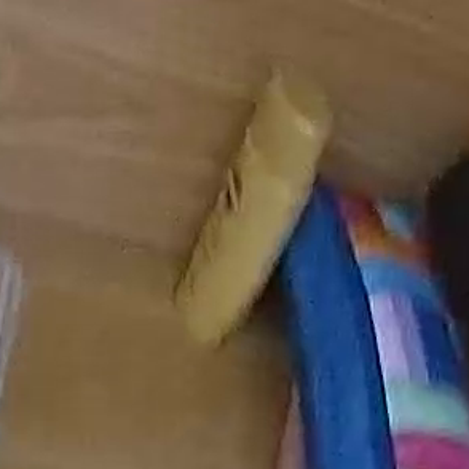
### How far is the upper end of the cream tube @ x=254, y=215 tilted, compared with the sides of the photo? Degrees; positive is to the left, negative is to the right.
-23

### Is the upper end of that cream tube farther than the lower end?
No.

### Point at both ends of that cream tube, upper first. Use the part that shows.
x=306, y=84 and x=194, y=342

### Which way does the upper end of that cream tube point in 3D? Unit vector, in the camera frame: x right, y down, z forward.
x=0.37, y=-0.76, z=-0.53

